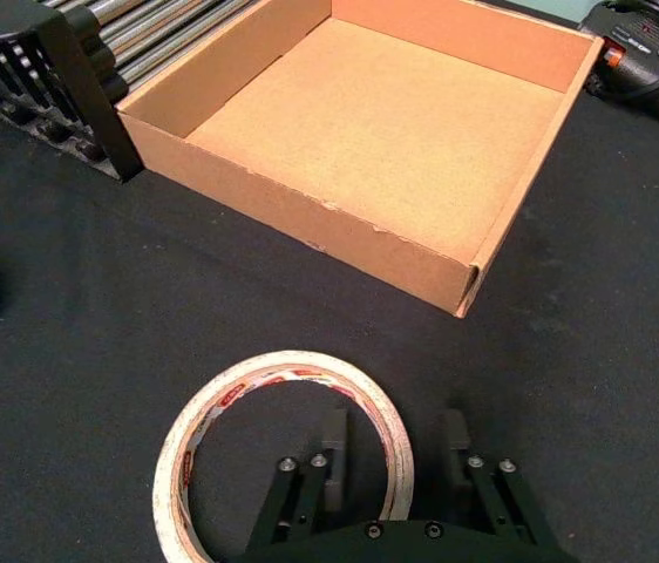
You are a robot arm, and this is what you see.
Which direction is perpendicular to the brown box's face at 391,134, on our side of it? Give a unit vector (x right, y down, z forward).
x=-0.07, y=-0.55, z=-0.83
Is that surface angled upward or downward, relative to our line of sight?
up
